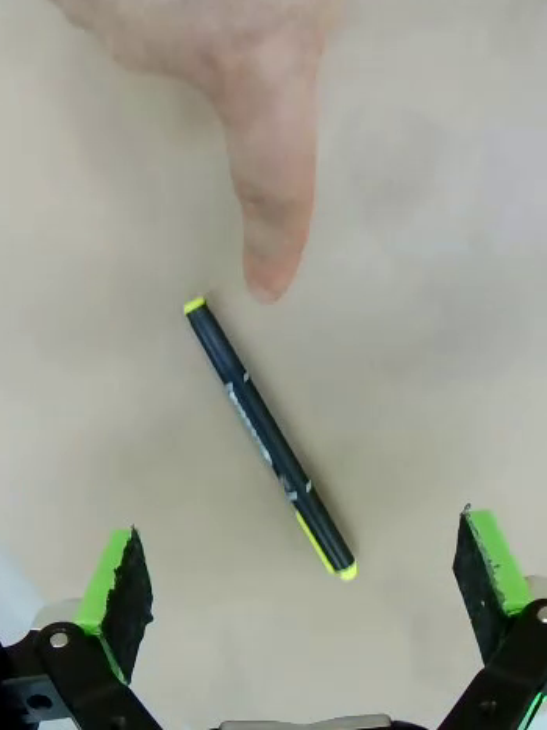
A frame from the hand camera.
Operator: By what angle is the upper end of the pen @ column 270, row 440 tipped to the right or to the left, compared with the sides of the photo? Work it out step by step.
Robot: Ends: upper column 192, row 300; lower column 350, row 580
Result: 29 degrees to the left
